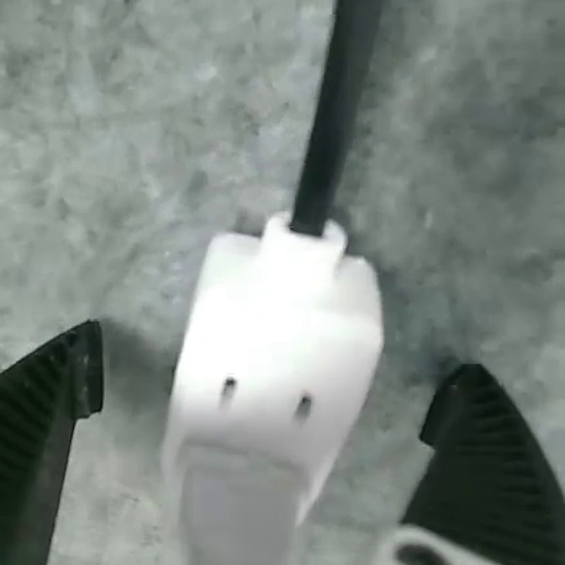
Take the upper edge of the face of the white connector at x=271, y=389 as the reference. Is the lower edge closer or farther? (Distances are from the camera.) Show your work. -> Normal (right, down, forward): x=-0.01, y=0.48, z=-0.88
Result: Farther.
